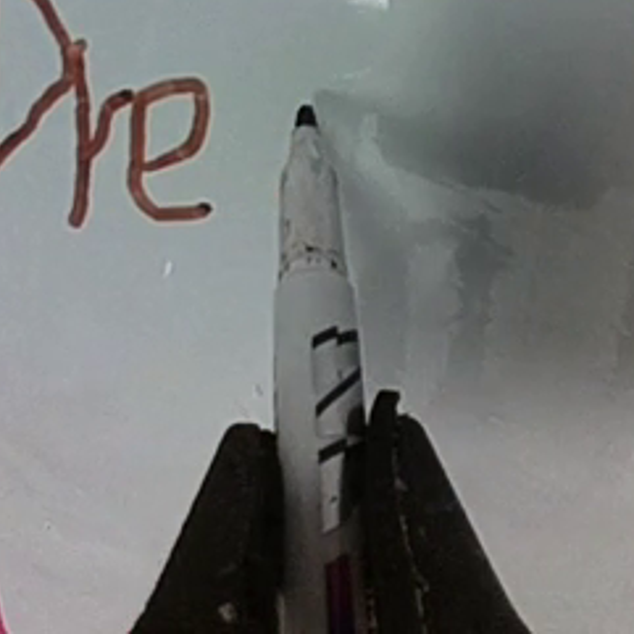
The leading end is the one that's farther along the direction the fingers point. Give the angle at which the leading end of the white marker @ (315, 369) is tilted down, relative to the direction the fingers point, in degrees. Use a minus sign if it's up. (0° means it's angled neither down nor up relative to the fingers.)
-1
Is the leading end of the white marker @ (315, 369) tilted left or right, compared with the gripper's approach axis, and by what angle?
Left by 1°
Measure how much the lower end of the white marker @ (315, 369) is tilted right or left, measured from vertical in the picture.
Right by 2°
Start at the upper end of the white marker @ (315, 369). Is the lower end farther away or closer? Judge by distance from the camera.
Closer
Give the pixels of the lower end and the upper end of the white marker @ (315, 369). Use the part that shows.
(325, 633) and (306, 106)
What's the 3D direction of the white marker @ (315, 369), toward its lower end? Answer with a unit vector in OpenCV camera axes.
[0.03, 0.74, -0.68]
